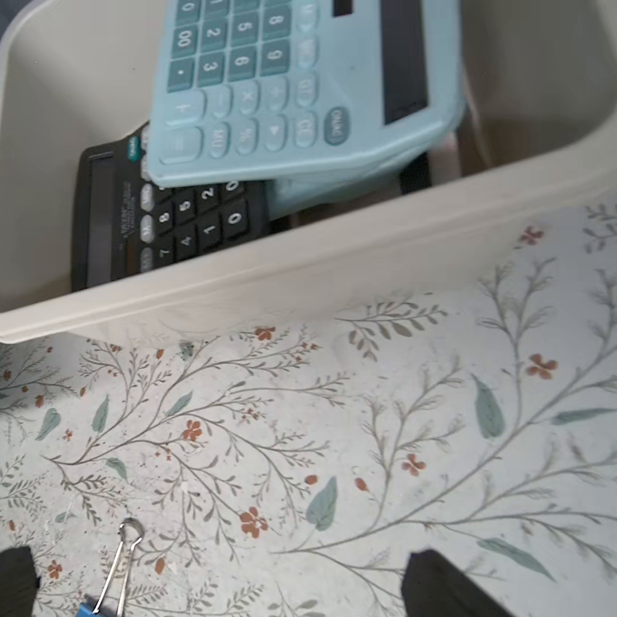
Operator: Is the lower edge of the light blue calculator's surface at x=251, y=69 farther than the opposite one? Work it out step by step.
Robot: Normal (right, down, forward): (-0.02, -0.32, -0.95)
Result: no
